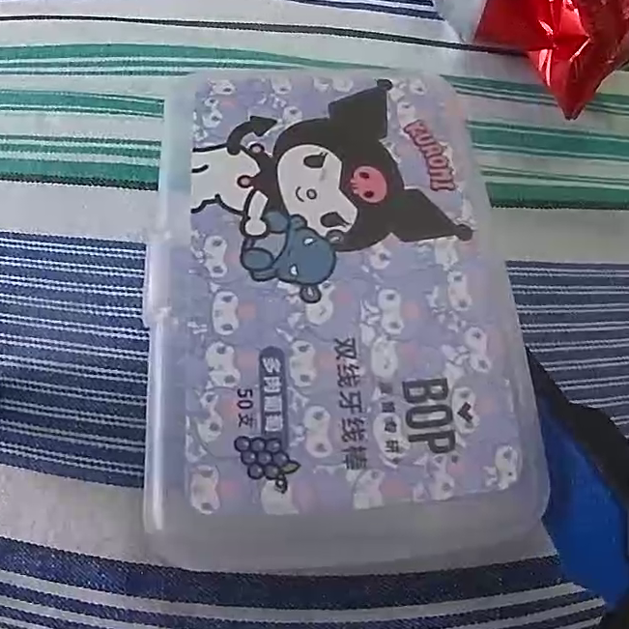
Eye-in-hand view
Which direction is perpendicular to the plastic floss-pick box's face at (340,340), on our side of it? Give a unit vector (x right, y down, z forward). (0.11, -0.36, -0.93)
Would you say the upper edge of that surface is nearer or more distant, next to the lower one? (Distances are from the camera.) more distant
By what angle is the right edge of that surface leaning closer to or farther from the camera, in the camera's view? 9 deg farther from the camera
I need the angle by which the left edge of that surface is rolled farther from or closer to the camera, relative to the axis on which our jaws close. 1 deg farther from the camera
